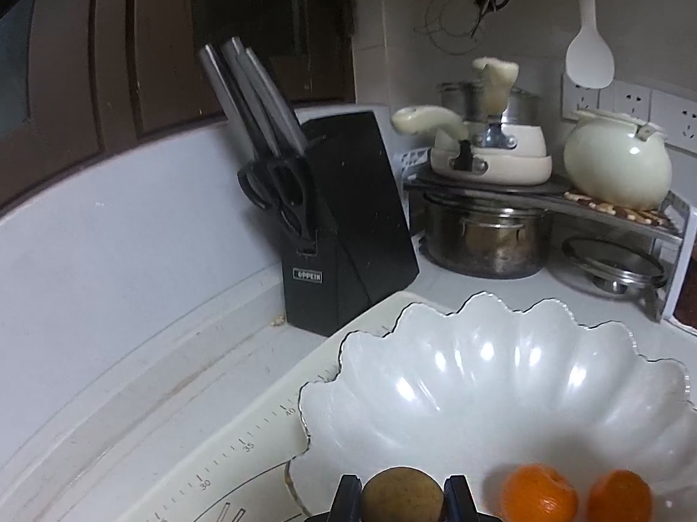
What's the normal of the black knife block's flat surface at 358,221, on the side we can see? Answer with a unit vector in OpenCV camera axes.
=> [0.76, 0.15, -0.63]
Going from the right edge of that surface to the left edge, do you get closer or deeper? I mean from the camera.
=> Closer
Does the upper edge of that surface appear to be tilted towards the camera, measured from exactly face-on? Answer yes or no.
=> Yes
